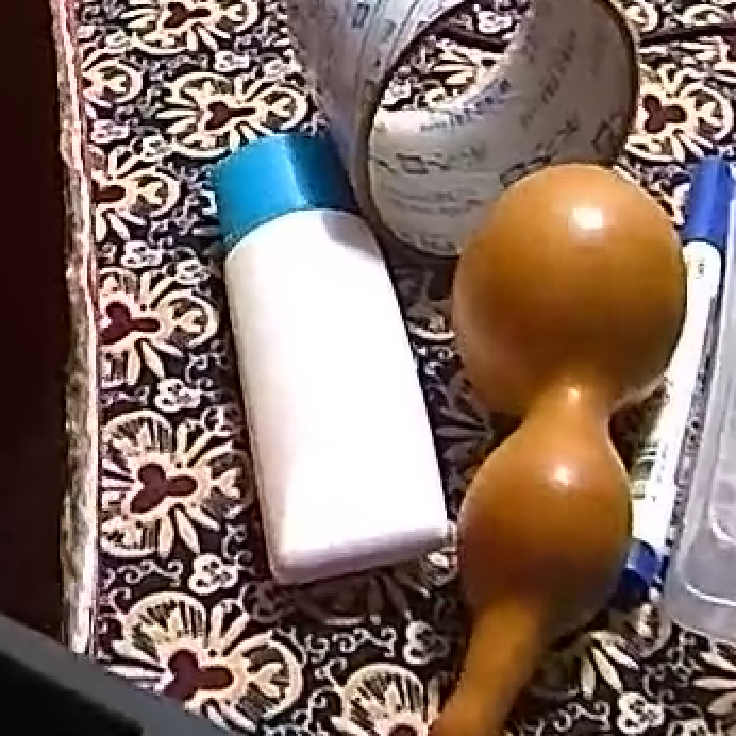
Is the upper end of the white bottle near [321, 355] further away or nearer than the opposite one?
further away
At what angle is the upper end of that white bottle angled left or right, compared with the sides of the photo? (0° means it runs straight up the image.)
left by 11°
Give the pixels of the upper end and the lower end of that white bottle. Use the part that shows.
[269, 134] and [357, 578]
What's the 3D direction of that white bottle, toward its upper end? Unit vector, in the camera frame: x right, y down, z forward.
x=-0.21, y=-0.76, z=0.62
